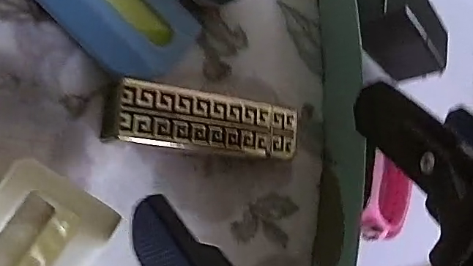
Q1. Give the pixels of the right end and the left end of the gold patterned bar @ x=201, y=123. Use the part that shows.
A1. x=298, y=137 and x=103, y=107

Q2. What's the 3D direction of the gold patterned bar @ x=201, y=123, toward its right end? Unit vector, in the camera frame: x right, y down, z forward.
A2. (0.80, 0.12, 0.59)

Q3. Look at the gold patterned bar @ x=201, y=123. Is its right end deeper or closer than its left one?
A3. Deeper.

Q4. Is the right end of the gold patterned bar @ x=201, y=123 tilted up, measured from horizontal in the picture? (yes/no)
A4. No.

